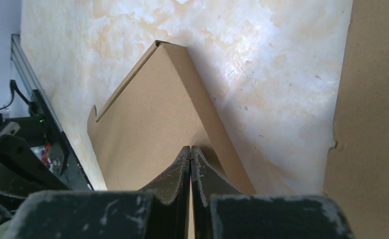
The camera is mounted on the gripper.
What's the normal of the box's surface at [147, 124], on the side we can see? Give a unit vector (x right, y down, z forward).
(-0.62, 0.13, -0.77)
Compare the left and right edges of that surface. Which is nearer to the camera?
The right edge.
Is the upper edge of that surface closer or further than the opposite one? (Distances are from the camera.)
Closer.
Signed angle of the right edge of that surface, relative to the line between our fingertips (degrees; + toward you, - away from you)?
38
